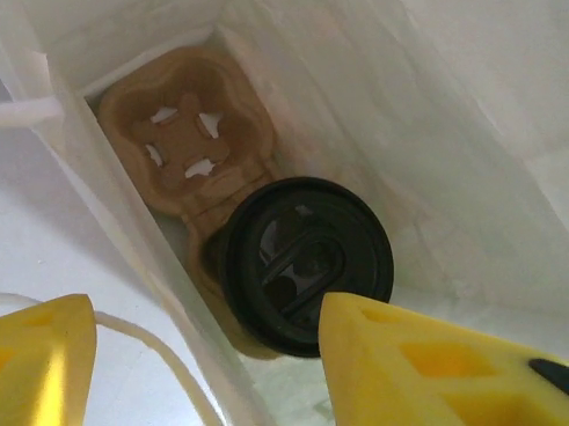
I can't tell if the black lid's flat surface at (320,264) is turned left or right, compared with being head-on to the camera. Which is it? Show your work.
Normal (right, down, forward): x=0.19, y=-0.06, z=-0.98
Result: right

